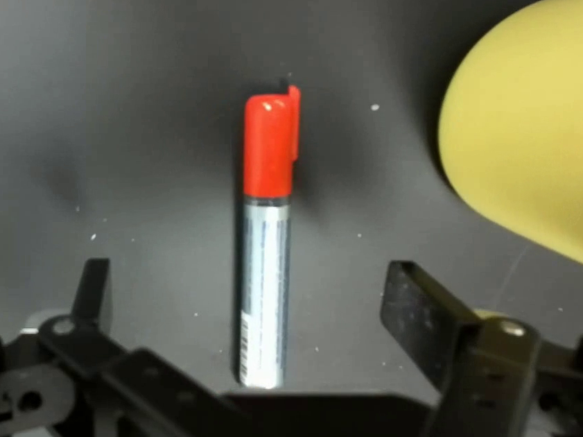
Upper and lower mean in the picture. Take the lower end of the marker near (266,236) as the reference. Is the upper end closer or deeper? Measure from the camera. closer
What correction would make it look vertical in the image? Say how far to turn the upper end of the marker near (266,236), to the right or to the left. turn it to the left by 2°
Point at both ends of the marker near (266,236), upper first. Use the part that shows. (272,86) and (261,388)
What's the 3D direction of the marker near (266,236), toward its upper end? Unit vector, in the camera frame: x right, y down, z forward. x=0.05, y=-0.95, z=-0.31
